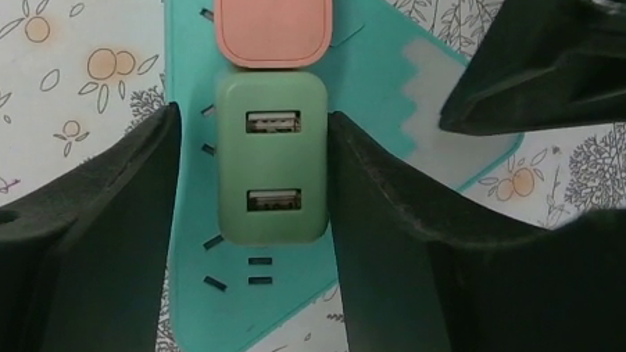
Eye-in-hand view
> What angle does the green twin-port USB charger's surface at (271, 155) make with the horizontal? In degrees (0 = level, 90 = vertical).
11°
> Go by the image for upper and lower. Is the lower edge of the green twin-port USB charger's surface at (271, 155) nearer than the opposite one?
no
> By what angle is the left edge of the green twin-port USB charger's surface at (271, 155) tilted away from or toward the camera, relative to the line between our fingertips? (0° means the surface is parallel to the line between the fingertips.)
4° toward the camera
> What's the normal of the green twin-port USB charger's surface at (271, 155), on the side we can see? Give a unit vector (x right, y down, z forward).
x=0.17, y=0.24, z=-0.96
